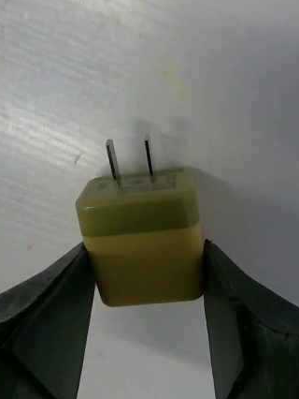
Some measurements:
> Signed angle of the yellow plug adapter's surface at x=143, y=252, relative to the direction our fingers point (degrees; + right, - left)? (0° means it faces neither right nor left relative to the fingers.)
-2
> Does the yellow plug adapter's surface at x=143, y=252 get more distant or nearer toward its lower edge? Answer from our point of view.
More distant.
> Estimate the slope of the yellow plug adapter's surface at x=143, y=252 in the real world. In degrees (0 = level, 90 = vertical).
3 degrees.
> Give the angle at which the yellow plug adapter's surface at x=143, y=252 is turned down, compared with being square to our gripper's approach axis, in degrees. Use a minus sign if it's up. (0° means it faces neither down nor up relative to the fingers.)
-24
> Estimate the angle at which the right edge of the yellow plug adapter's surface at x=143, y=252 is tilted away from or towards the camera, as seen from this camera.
6 degrees towards.
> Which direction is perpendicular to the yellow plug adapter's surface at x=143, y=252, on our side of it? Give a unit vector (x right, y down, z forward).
(-0.07, 0.43, -0.90)
